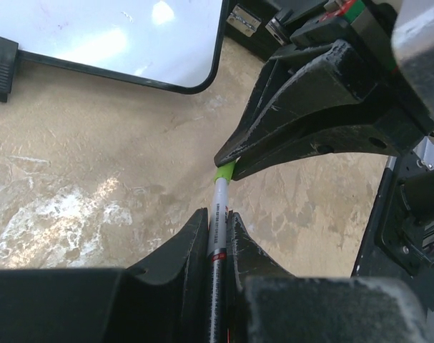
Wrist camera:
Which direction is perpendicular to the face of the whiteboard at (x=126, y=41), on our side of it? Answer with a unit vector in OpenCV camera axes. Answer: [0.41, 0.24, -0.88]
